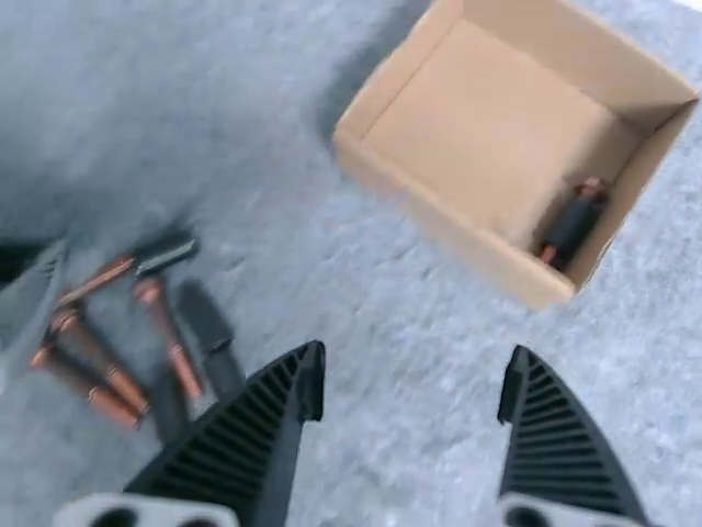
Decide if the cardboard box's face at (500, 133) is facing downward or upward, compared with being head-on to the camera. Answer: upward
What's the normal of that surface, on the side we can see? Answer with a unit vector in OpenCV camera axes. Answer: x=0.03, y=-0.20, z=-0.98
